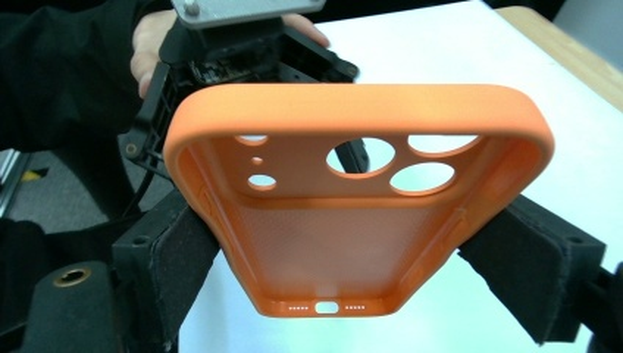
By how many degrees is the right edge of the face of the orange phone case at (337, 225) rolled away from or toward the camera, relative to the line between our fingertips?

0°.

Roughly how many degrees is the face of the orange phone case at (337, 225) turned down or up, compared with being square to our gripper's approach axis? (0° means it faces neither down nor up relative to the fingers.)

Down by 34°.

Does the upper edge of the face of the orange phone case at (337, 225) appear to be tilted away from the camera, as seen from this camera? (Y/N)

N

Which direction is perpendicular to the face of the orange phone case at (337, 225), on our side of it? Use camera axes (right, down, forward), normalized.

(0.00, 0.79, -0.62)

